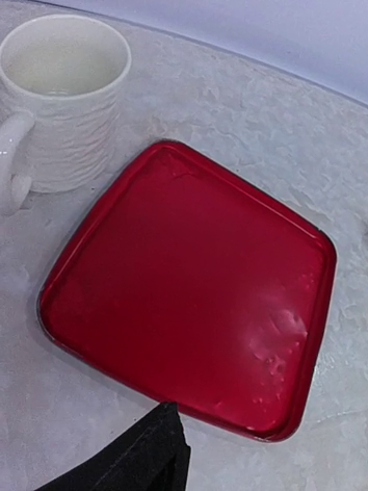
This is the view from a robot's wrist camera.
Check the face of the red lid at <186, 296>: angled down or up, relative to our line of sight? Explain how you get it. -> Normal (right, down, forward): x=0.27, y=-0.45, z=-0.85
Result: Up.
